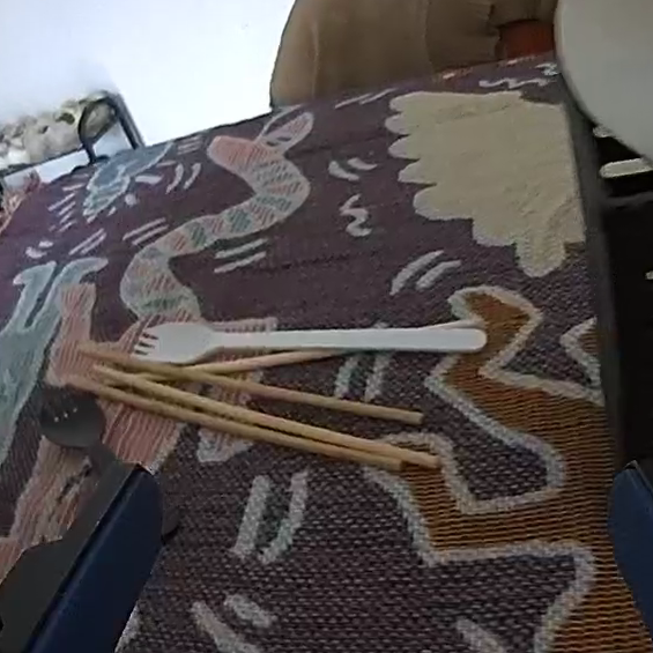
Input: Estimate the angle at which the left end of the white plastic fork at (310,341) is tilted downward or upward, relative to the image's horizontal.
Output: 1 degree down
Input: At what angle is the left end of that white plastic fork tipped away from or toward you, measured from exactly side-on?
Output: 31 degrees away
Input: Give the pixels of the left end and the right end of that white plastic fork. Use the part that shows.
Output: (134,341) and (485,338)
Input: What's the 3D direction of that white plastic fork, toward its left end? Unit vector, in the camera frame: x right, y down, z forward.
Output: x=-0.89, y=0.02, z=0.46
